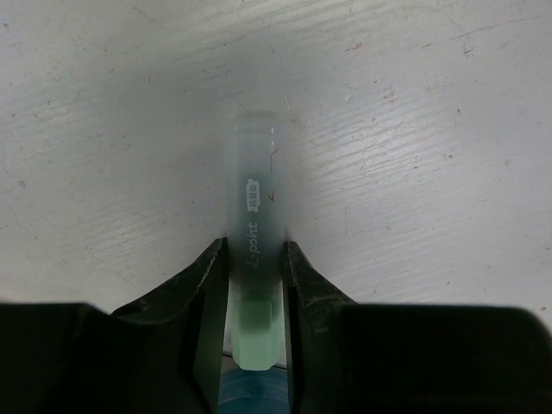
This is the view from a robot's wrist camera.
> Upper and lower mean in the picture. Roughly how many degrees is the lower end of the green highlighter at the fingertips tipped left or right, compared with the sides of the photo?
1 degree left
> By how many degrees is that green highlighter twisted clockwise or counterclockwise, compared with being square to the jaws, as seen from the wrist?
2 degrees clockwise
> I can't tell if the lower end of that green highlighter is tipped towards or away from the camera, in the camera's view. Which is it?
Away
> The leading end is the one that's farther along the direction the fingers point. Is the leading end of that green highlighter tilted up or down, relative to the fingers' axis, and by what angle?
57 degrees up
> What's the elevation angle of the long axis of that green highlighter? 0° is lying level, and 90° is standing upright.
6 degrees
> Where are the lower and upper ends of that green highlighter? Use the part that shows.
<254, 370> and <257, 114>
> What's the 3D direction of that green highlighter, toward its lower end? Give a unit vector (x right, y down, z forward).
[-0.03, 0.95, 0.30]
